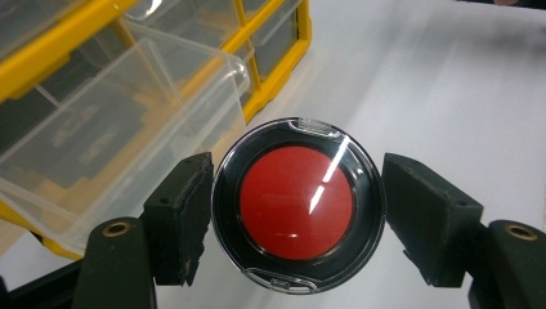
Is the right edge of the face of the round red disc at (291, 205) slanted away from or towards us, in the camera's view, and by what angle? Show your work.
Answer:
Normal (right, down, forward): (0.00, -0.26, -0.96)
Result: 4 degrees away
